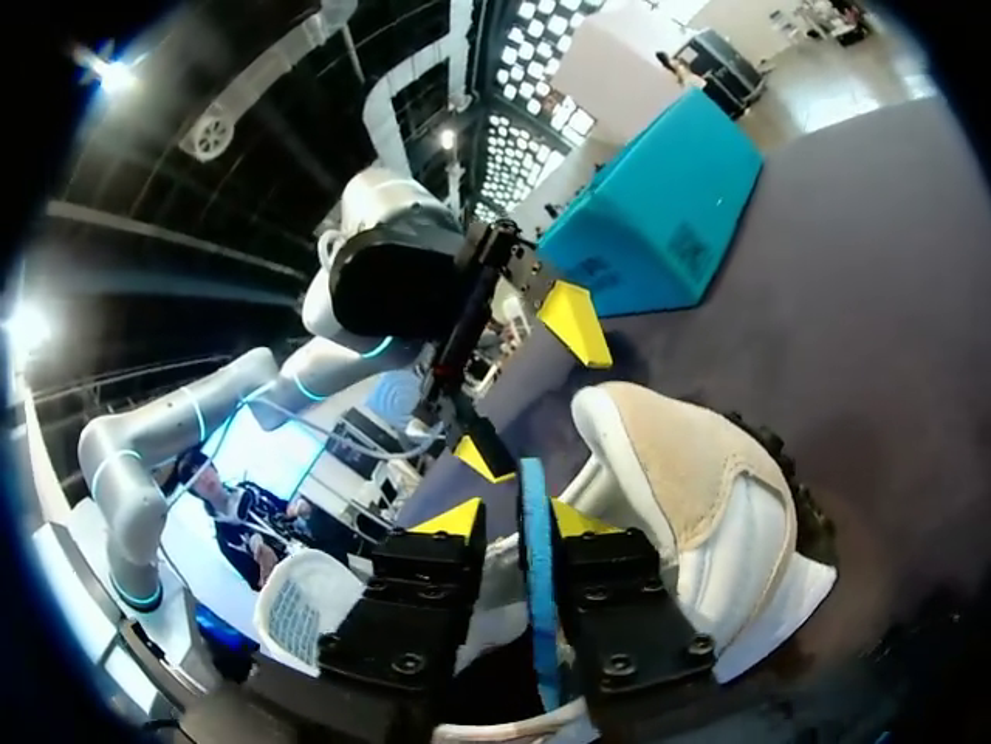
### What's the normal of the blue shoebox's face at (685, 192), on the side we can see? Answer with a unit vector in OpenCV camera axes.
[0.16, 0.10, -0.98]

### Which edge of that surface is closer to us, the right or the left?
the left edge

